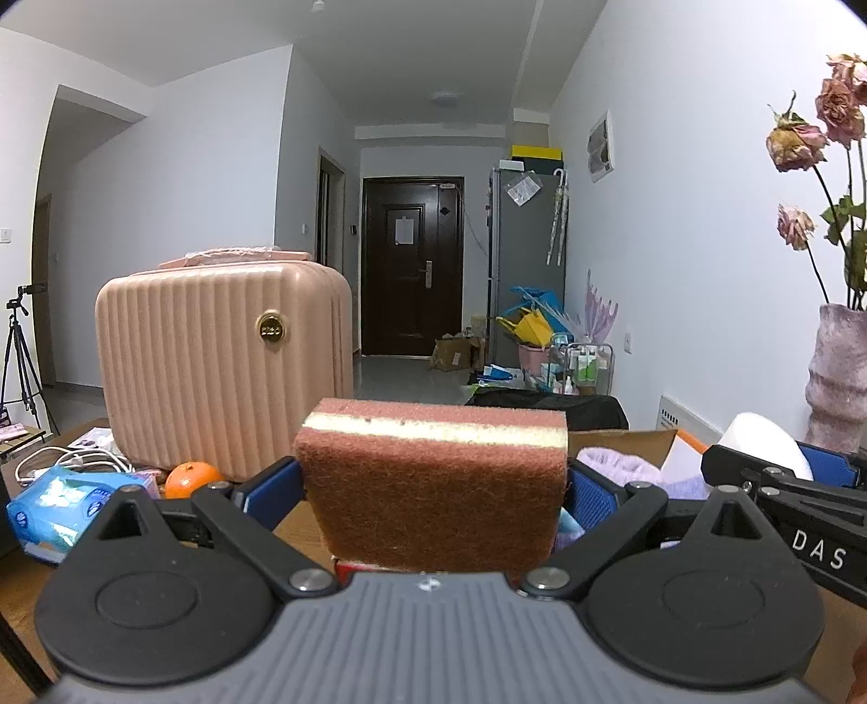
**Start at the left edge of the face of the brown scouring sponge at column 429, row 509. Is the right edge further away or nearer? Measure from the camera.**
nearer

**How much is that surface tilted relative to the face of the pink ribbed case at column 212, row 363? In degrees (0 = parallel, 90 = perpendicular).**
14°

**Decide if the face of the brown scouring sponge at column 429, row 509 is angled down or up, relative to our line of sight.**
down

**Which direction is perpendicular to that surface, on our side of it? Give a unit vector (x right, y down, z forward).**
x=-0.19, y=0.34, z=-0.92

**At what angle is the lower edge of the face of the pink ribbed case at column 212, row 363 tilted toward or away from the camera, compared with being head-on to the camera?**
away by 14°

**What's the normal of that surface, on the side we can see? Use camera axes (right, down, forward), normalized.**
x=-0.02, y=0.18, z=-0.98

